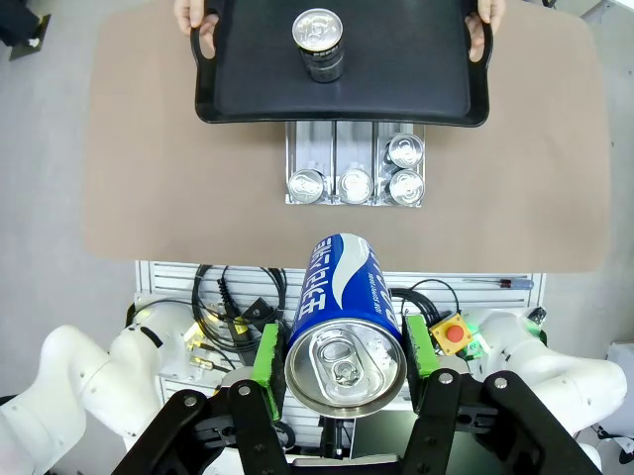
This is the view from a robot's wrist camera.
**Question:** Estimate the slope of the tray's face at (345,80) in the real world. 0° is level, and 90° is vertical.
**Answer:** 3°

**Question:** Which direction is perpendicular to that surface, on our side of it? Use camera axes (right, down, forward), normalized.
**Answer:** (-0.10, 0.15, -0.98)

